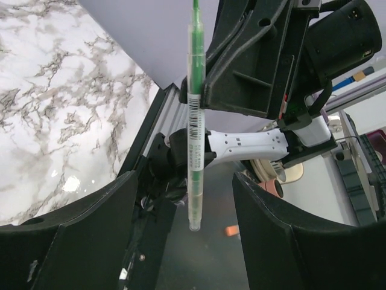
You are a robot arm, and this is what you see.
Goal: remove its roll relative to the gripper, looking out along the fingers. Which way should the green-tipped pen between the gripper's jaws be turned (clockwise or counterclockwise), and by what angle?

Turn it counterclockwise by 1 degree

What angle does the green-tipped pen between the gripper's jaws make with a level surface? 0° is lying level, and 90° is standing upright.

35 degrees

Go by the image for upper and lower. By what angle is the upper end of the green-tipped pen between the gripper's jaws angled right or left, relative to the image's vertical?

0 degrees

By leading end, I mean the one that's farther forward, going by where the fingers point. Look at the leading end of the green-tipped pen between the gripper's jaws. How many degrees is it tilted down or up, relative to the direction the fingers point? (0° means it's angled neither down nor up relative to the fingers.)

Up by 66 degrees

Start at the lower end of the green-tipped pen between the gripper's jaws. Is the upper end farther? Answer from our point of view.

No

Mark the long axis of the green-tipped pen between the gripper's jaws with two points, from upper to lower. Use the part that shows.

column 196, row 0 and column 195, row 231

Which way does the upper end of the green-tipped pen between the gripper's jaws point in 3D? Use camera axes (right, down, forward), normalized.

(0.00, -0.90, -0.43)

